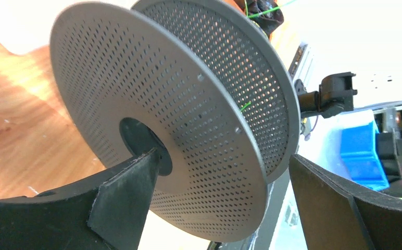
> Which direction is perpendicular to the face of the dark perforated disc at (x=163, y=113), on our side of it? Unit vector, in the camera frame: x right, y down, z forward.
[-0.58, 0.52, -0.63]
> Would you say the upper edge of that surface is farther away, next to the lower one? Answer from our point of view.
Nope
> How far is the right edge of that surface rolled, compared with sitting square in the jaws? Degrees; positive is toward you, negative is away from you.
30
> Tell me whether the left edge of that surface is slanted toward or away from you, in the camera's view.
Away from me
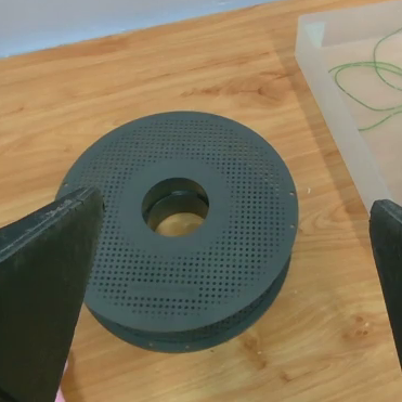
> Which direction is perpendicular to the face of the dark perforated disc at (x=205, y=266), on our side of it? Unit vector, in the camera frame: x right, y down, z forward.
[-0.08, -0.50, -0.86]
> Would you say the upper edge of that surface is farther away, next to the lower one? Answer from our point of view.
Yep
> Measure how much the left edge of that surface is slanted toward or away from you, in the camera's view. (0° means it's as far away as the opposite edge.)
4° away from me
